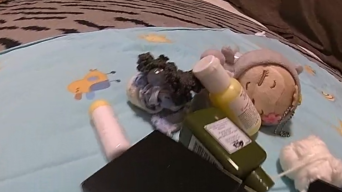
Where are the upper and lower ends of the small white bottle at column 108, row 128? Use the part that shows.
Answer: column 96, row 100 and column 120, row 156
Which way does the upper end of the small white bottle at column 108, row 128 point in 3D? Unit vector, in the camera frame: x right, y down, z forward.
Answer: x=-0.46, y=-0.52, z=0.72
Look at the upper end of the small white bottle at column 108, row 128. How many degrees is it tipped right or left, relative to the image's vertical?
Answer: Left by 24°.
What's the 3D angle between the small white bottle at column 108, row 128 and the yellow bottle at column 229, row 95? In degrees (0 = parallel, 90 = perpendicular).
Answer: 61°.
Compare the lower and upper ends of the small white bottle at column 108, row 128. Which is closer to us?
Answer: Lower.
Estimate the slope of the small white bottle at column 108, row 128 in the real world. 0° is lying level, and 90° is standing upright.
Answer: 1°.
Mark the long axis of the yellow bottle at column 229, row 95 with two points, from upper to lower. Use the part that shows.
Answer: column 199, row 60 and column 256, row 133
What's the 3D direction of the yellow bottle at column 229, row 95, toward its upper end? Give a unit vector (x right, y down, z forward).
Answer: x=-0.68, y=-0.69, z=-0.25
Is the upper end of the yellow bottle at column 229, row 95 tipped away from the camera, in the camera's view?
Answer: No.
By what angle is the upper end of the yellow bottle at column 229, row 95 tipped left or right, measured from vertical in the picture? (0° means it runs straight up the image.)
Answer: Left by 38°.
